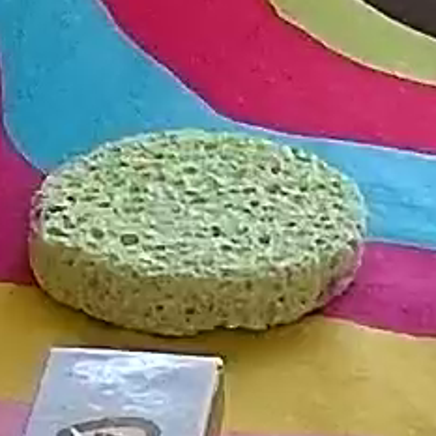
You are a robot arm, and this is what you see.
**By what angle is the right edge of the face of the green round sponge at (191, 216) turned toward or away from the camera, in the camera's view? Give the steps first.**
Normal (right, down, forward): [0.07, -0.88, -0.46]
Result: away from the camera by 7°

